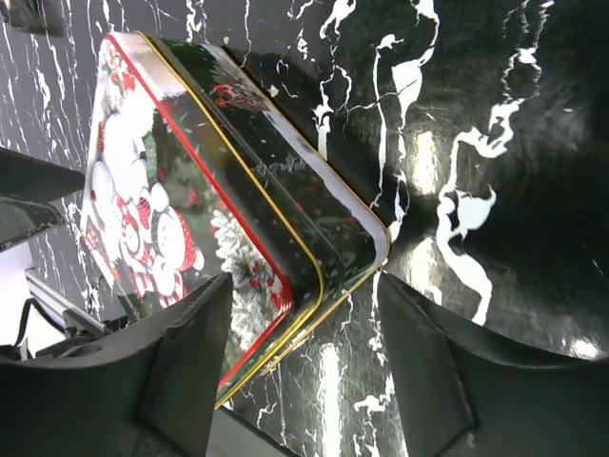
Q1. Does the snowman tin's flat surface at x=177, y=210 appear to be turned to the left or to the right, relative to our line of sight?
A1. left

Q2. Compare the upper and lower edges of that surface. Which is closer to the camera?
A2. upper

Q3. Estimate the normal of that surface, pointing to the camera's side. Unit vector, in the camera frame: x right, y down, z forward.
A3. [-0.66, 0.23, -0.71]

